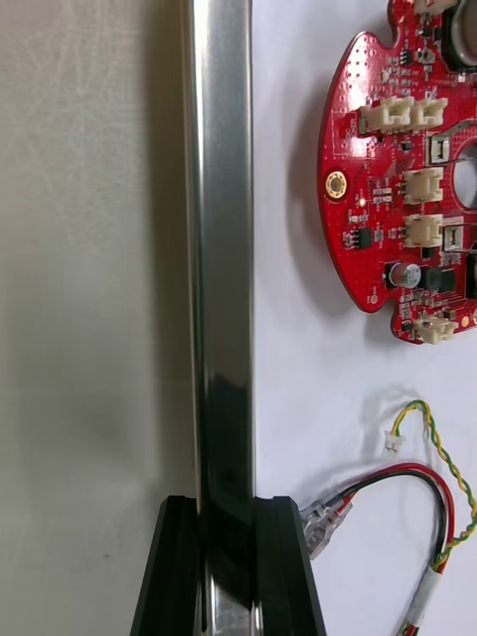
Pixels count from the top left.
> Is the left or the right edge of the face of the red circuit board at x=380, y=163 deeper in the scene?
right
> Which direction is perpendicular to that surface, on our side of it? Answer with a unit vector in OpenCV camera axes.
x=0.29, y=0.18, z=-0.94
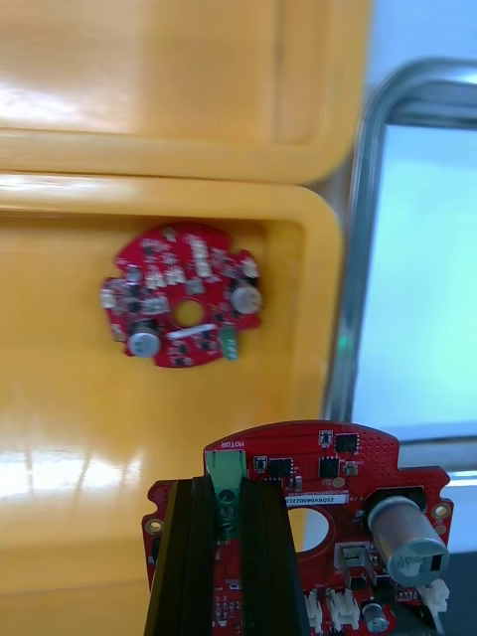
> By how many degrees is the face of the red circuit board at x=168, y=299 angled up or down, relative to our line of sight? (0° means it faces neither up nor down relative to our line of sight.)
down by 24°
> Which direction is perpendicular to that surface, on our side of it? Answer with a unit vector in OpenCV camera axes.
x=0.22, y=0.44, z=-0.87
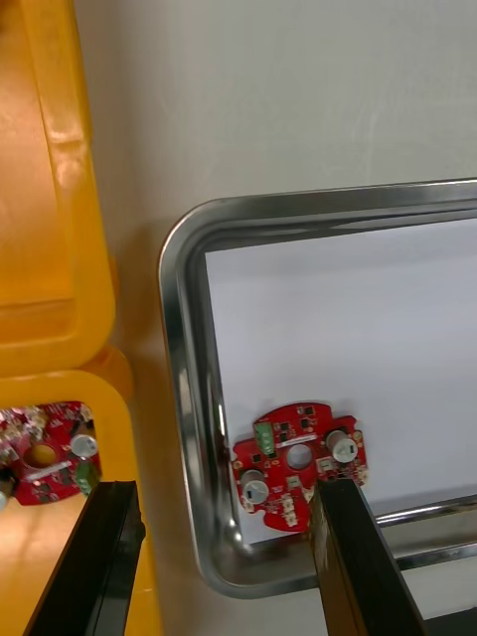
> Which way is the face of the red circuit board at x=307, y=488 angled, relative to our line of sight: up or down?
down
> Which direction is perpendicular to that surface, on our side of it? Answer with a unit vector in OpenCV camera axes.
x=0.11, y=0.10, z=-0.99
